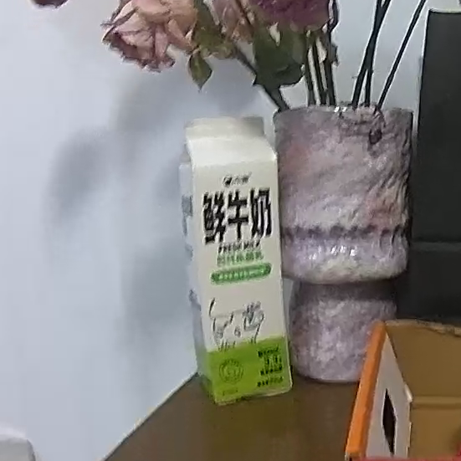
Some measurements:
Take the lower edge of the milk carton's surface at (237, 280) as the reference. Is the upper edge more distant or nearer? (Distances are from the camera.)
nearer
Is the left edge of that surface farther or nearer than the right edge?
nearer
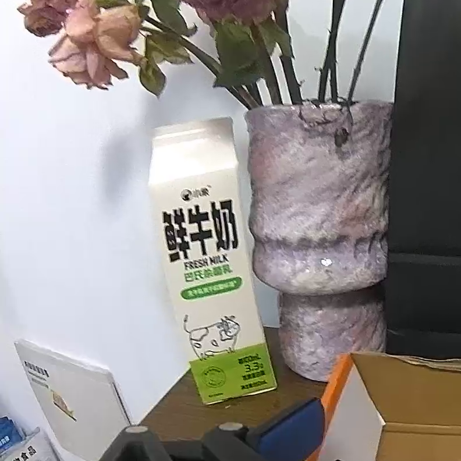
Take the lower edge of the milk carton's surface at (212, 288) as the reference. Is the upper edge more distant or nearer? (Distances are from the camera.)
nearer
